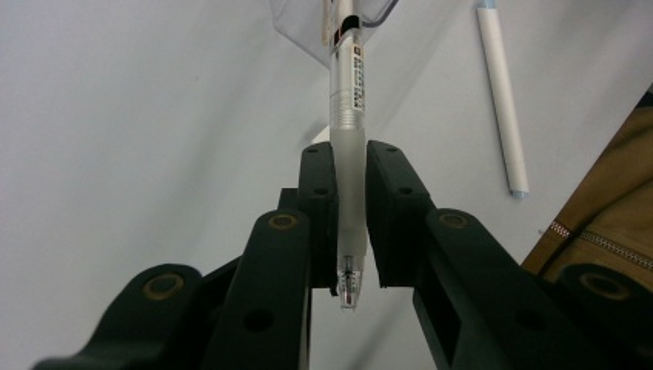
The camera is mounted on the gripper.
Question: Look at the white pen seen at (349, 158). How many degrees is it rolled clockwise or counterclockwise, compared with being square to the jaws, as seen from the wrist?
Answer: Counterclockwise by 2 degrees.

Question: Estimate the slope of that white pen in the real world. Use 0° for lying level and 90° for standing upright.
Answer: 15 degrees.

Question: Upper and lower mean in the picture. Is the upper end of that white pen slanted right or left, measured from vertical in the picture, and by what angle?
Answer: Left by 2 degrees.

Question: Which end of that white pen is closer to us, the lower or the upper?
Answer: Lower.

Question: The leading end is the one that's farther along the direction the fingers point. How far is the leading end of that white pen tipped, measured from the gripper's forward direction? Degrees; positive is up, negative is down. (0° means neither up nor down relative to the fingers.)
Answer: 66

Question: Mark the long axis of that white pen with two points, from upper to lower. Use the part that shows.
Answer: (343, 0) and (354, 307)

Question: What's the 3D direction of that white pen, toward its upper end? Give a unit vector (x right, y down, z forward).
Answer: [-0.03, -0.99, 0.11]

